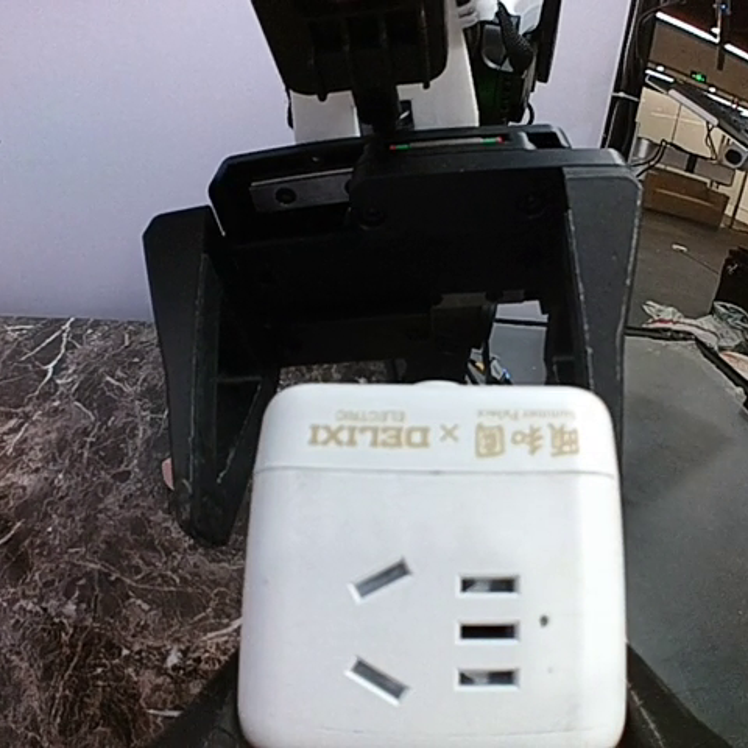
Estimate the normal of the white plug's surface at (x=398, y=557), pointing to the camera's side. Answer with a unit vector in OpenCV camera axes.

(-0.11, -0.41, -0.90)

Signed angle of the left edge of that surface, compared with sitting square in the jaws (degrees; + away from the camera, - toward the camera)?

0

